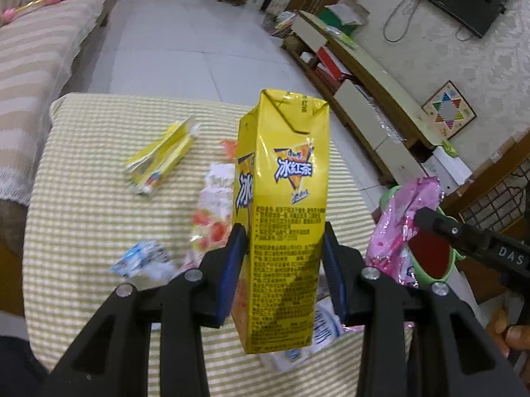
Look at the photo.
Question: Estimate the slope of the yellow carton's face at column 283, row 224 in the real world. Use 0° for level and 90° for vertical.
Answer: 35 deg

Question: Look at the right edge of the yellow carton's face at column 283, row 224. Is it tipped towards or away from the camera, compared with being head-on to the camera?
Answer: Away

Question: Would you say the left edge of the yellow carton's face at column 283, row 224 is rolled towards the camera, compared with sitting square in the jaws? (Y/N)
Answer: Y

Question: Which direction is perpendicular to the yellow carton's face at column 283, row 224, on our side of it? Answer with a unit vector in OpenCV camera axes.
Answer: x=0.23, y=0.05, z=-0.97

